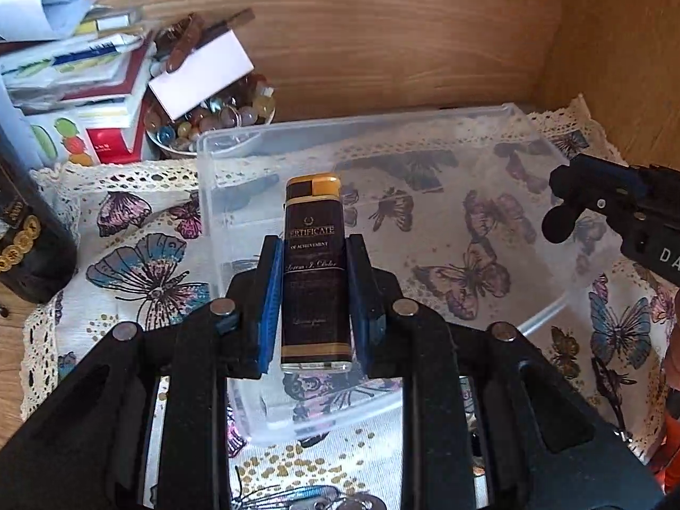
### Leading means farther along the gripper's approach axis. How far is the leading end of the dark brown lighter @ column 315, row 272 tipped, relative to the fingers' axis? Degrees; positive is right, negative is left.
-1

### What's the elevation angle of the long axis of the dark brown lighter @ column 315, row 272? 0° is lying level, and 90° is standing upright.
1 degree

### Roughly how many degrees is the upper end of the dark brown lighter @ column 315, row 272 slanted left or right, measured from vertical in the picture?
Left by 1 degree

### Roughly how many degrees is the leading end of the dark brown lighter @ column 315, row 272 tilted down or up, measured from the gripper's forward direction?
Up by 28 degrees

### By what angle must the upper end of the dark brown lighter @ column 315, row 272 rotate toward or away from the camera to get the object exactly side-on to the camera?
Turn it toward the camera by 31 degrees

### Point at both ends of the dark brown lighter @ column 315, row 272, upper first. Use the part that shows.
column 313, row 174 and column 316, row 370

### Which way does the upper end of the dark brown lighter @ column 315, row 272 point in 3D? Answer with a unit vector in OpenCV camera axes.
x=-0.06, y=-0.86, z=0.51

